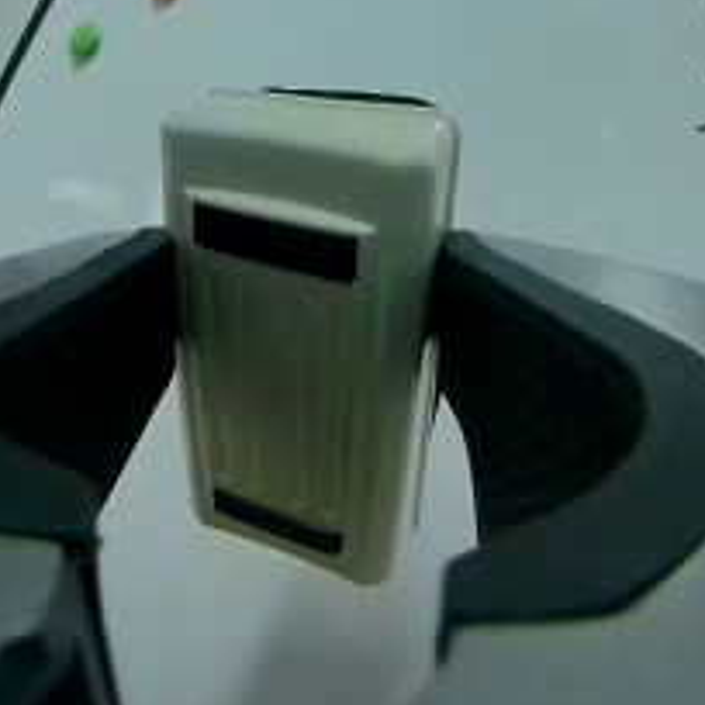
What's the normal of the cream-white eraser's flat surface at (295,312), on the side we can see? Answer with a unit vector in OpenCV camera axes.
x=-0.26, y=0.58, z=-0.77
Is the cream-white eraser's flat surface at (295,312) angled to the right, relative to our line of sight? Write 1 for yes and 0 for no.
0
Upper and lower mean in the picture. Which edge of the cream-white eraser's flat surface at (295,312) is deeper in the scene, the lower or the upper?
Lower
